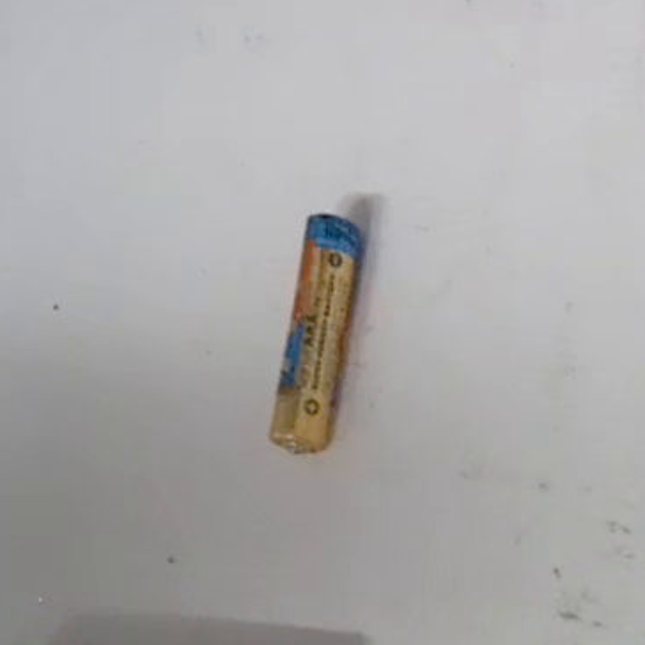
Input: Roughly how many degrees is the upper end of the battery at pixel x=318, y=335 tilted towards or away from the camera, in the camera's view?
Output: Away by 14°.
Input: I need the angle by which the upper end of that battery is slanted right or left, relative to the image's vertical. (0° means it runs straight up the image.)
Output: Right by 9°.
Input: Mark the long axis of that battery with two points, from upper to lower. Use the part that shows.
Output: x=336, y=215 and x=300, y=453
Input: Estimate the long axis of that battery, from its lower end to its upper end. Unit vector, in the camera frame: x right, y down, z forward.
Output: x=0.17, y=-0.95, z=0.25
